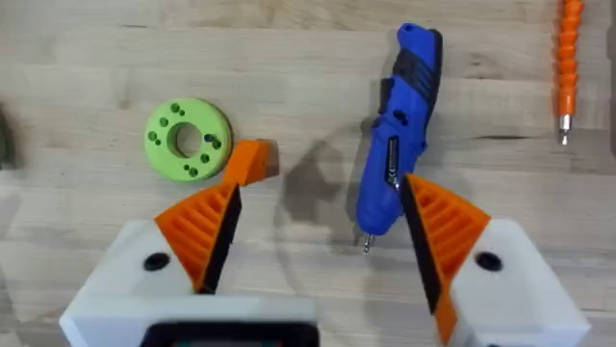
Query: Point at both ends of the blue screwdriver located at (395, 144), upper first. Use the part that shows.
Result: (431, 27) and (362, 253)
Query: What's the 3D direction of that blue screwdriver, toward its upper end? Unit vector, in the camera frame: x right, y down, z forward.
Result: x=0.29, y=-0.96, z=-0.03
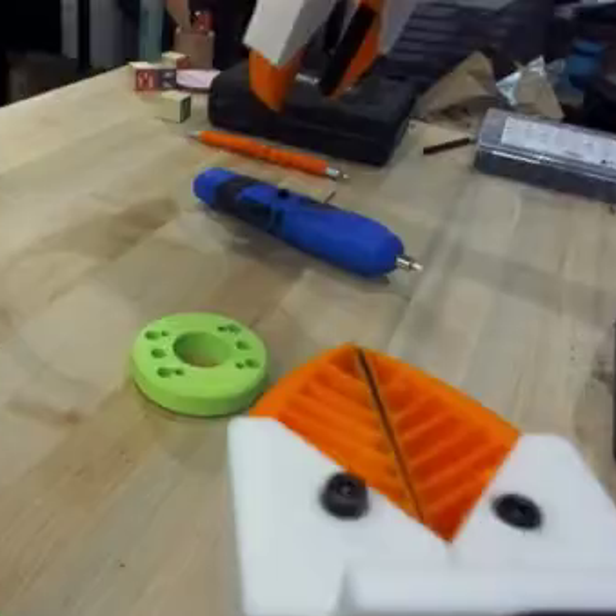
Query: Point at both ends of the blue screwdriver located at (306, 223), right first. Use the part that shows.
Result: (420, 270) and (195, 178)
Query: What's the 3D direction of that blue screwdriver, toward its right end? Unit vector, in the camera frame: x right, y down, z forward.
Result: x=0.83, y=0.41, z=-0.38
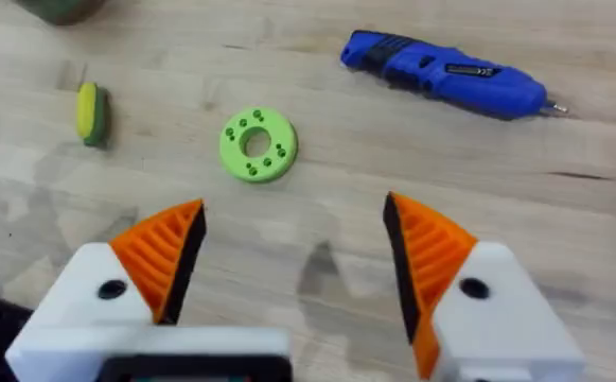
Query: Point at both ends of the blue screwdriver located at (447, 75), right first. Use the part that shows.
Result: (566, 113) and (344, 43)
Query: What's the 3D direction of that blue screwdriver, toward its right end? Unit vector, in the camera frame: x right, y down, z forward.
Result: x=0.88, y=0.40, z=-0.26
